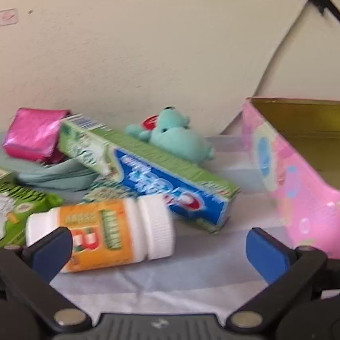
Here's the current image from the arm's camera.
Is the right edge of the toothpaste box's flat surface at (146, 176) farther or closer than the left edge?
closer
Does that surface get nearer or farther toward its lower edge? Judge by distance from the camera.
farther
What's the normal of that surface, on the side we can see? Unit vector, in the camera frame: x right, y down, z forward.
[-0.49, 0.33, -0.81]
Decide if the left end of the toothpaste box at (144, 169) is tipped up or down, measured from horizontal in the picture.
up
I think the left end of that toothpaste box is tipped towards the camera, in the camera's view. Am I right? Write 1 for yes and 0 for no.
0
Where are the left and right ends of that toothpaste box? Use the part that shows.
(59, 127) and (230, 211)
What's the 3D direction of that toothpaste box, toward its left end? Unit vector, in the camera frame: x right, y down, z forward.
[-0.85, -0.40, 0.35]
